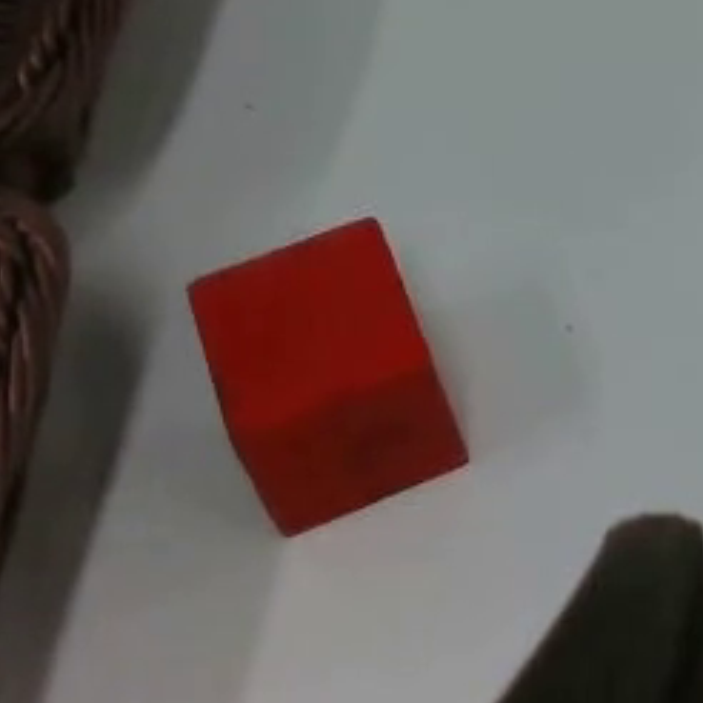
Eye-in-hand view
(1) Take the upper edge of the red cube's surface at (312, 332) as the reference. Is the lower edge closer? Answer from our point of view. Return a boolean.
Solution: True
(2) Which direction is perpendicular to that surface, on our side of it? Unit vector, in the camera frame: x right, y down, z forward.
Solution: (-0.23, -0.57, -0.78)
